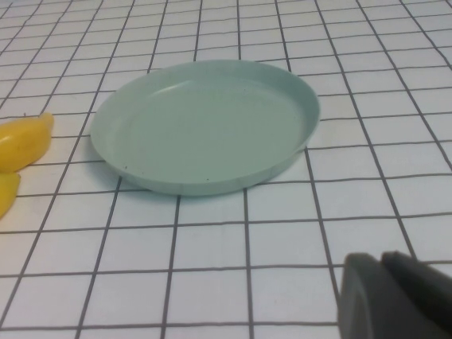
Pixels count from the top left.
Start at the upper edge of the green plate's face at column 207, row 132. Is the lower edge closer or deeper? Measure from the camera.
closer

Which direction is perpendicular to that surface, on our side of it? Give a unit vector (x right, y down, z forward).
[-0.06, -0.79, -0.60]

